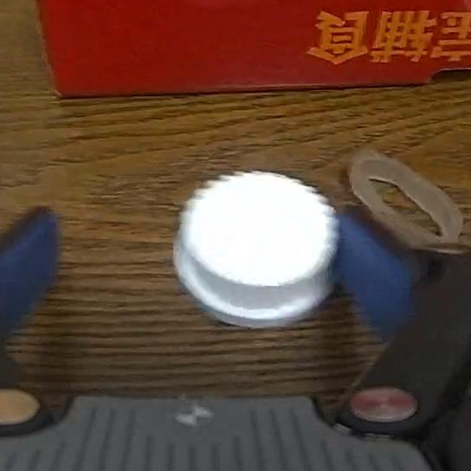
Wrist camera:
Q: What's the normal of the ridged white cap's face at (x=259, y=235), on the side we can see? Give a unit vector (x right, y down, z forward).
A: (0.01, -0.59, -0.80)
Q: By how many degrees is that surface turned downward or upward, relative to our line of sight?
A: 37° upward
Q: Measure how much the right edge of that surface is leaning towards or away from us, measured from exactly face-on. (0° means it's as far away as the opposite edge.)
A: 2° away from us
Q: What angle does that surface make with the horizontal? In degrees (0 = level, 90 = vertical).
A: 2°
